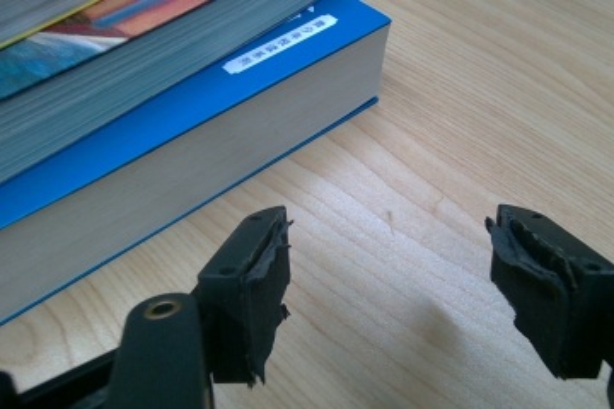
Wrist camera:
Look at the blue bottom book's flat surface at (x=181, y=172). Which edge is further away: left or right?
right
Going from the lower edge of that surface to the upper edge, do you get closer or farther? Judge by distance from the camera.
closer
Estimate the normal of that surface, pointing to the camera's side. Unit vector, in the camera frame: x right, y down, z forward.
[0.62, 0.65, -0.44]
